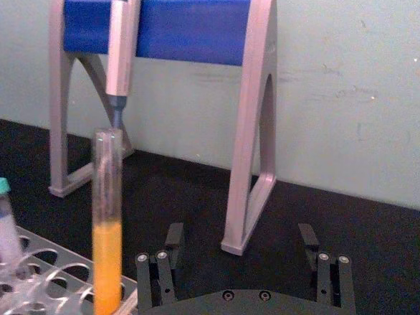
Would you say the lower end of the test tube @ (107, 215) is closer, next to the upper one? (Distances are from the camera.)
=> No
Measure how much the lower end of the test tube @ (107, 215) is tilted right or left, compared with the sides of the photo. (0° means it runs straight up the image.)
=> 0°
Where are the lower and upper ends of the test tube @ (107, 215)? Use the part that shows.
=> (108, 314) and (107, 128)
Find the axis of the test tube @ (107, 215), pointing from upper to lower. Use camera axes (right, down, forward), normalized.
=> [-0.04, 0.99, 0.16]
